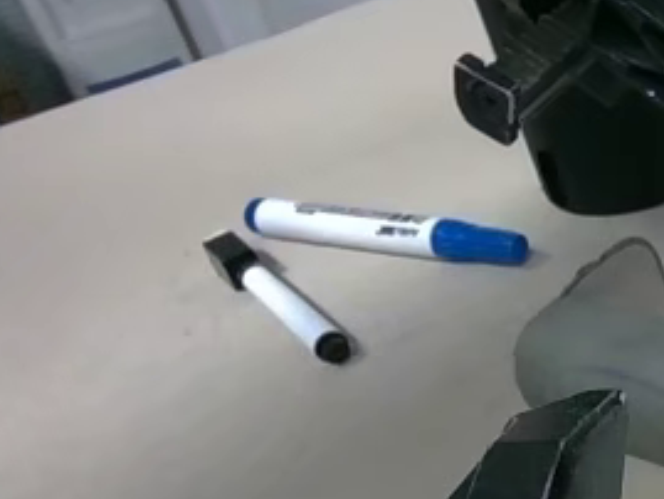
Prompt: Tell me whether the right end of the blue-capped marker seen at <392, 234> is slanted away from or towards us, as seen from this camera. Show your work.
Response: Ends: right <527, 250>; left <245, 215>
Axis, left to right (right, down, forward): [0.65, 0.09, -0.75]
Result: Towards

